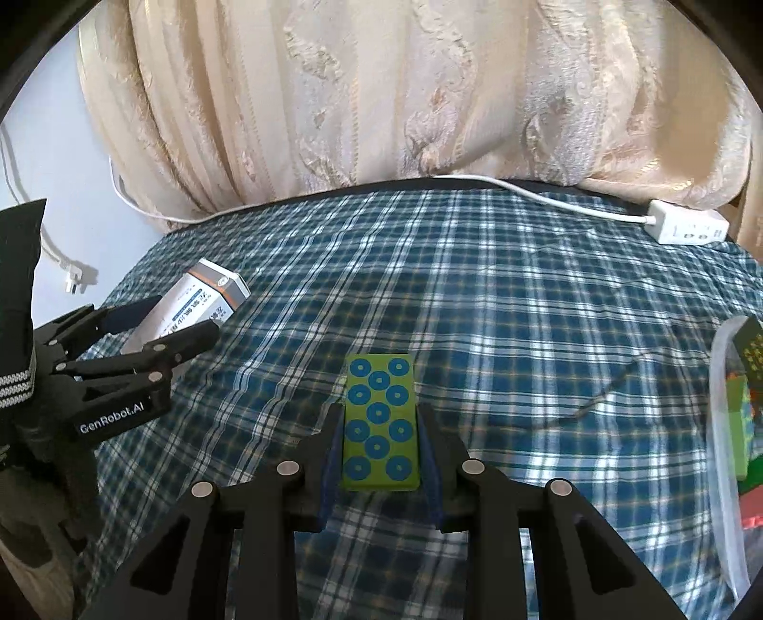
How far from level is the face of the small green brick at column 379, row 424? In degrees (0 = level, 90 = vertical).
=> 11°
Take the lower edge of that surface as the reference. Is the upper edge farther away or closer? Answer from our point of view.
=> farther away
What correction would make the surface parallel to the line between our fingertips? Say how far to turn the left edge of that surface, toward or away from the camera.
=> turn it toward the camera by 2°
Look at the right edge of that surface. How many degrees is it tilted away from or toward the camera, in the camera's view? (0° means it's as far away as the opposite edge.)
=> toward the camera by 2°
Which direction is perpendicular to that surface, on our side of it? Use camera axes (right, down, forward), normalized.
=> (-0.03, -0.66, -0.75)
